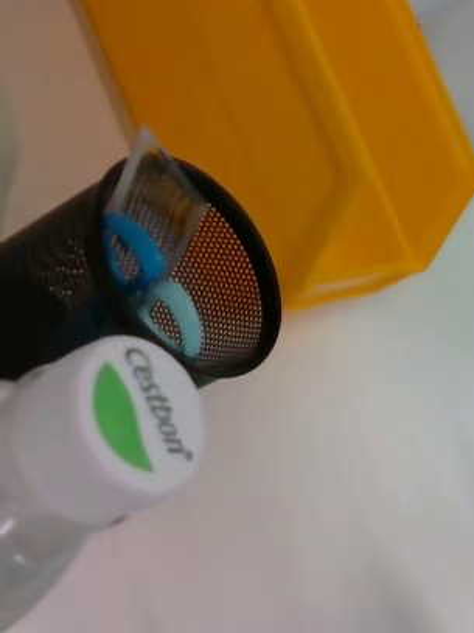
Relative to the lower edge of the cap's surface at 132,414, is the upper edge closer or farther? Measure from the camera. Farther.
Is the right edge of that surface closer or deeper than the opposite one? Deeper.
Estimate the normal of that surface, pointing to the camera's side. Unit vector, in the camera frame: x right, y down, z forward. x=0.68, y=-0.37, z=-0.63
